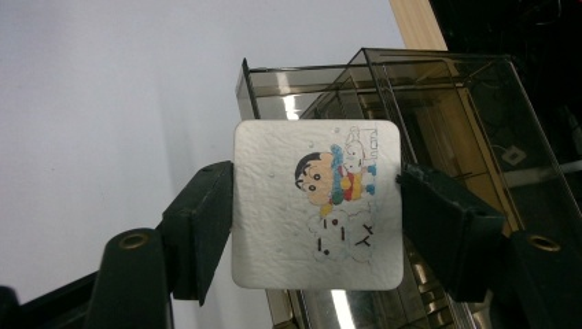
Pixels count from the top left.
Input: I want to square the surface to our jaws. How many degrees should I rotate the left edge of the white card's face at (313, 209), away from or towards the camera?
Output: Turn it towards the camera by 3 degrees
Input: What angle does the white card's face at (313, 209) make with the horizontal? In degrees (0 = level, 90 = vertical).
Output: 26 degrees
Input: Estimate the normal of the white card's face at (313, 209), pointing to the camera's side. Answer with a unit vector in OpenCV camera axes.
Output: [-0.05, -0.07, -1.00]
